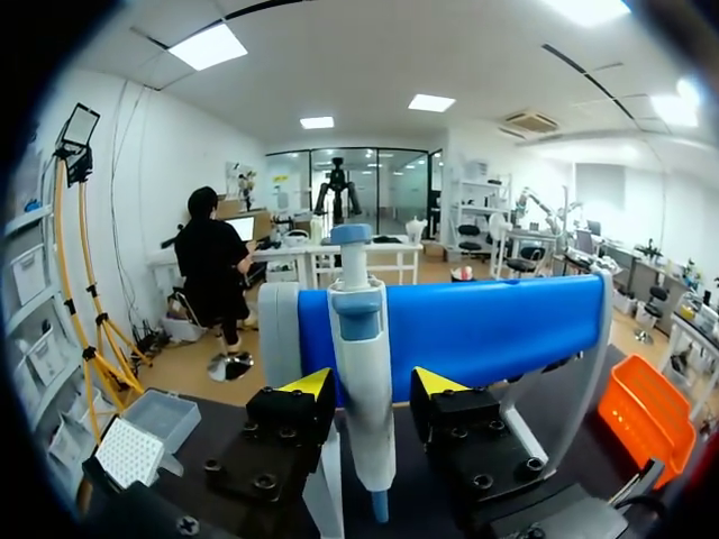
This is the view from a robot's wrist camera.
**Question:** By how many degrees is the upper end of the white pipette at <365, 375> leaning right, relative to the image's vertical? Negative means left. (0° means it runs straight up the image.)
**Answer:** -7

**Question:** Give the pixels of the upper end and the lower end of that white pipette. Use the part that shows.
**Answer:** <350, 223> and <385, 522>

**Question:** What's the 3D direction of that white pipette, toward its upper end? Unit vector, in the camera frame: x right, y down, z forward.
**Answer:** x=-0.09, y=-0.99, z=0.05

